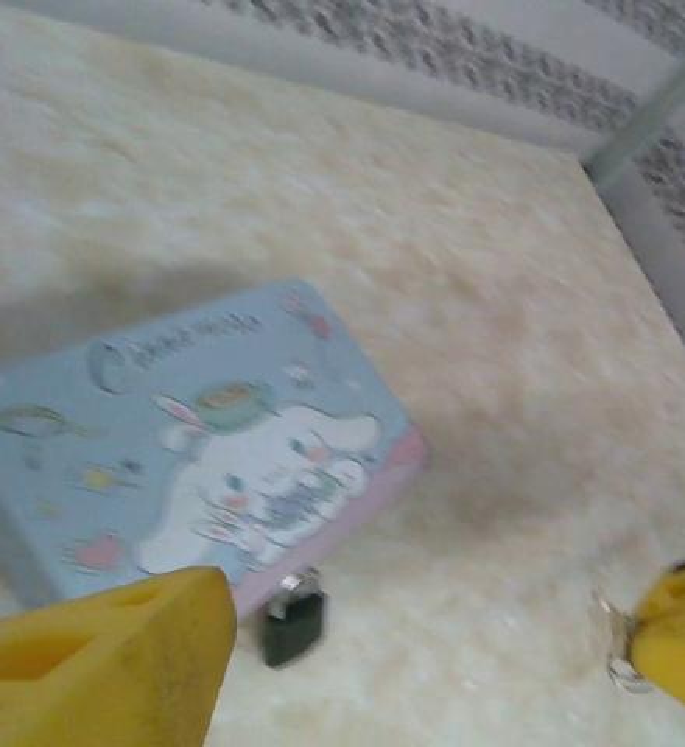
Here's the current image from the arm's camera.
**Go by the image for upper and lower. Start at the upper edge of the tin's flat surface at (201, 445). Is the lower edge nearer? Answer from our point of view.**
yes

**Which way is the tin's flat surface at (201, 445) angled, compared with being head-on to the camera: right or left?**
right

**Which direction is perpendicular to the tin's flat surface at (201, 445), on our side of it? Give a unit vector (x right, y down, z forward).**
[0.43, -0.47, -0.77]

